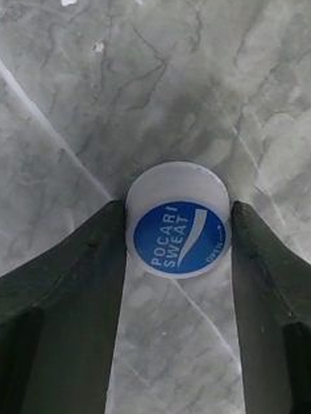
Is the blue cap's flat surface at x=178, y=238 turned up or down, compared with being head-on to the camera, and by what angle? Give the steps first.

Normal (right, down, forward): [0.03, 0.52, -0.86]
Result: 35 degrees down.

